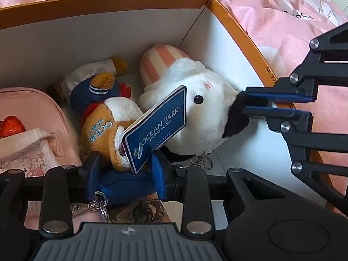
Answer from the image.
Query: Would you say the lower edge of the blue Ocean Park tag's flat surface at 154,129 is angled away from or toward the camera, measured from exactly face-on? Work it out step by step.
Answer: Normal (right, down, forward): x=0.75, y=0.19, z=-0.63
Result: Away from the camera.
